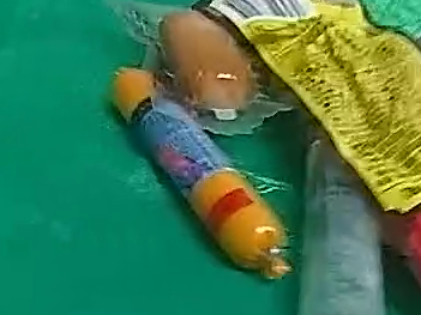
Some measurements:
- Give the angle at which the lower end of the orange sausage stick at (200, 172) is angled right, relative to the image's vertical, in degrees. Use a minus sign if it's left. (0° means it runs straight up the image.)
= 39
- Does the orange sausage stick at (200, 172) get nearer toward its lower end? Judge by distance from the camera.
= Yes
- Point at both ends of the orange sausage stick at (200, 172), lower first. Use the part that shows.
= (281, 275) and (117, 72)
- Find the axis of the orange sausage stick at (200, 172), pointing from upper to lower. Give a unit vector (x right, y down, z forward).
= (0.46, 0.57, -0.68)
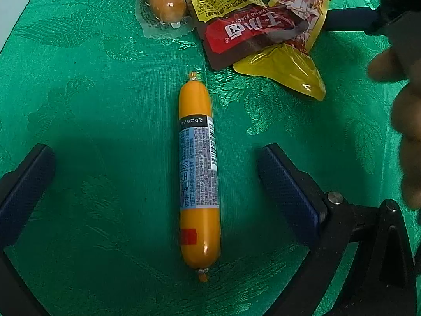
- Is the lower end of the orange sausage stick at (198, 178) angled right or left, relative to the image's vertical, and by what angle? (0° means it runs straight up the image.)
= 2 deg right
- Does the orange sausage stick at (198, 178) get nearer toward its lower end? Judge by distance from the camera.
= Yes
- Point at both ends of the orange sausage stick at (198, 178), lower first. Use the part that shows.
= (200, 282) and (191, 71)
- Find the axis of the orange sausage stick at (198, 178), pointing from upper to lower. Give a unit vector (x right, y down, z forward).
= (0.08, 0.96, -0.25)
